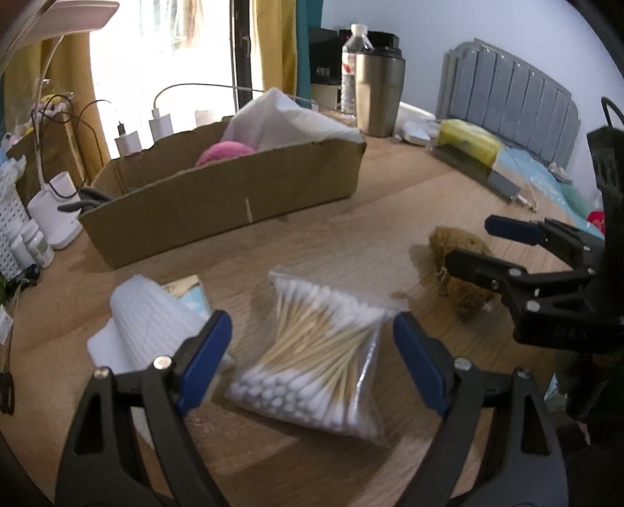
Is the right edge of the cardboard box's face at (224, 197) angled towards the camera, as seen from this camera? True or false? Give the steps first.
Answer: Normal (right, down, forward): (0.41, 0.76, -0.50)
Result: False
